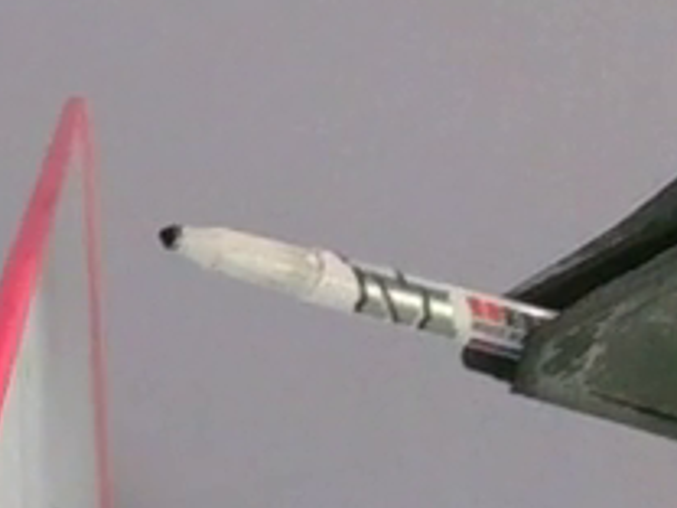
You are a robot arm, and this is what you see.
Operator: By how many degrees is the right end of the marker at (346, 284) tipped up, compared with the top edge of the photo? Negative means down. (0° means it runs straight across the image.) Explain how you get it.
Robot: Ends: right (544, 336); left (160, 235)
Result: -15
